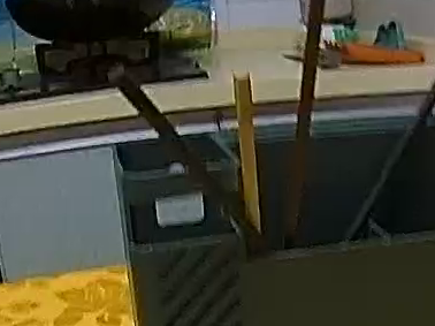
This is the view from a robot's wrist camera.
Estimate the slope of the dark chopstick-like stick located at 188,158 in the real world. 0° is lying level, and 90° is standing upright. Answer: 51°
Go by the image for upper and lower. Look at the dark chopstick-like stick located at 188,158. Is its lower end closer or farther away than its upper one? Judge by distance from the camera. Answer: farther away
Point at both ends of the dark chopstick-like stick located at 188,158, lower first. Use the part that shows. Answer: 263,247 and 112,70
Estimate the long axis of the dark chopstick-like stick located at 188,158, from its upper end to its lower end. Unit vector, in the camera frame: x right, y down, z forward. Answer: (0.51, 0.63, 0.59)
